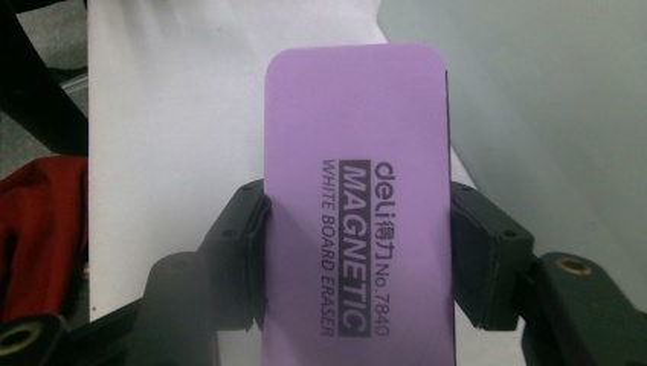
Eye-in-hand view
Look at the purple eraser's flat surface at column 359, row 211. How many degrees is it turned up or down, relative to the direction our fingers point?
Up by 22 degrees
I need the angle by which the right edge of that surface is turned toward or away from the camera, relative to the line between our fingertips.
Toward the camera by 8 degrees
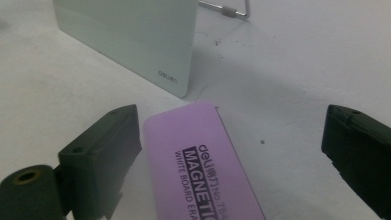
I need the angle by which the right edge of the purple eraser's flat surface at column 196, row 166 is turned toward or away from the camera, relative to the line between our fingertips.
Toward the camera by 5 degrees
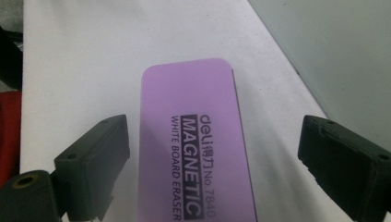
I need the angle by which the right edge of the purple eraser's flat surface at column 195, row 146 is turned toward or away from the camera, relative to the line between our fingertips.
Toward the camera by 7 degrees
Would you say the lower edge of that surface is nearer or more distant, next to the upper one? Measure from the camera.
Nearer
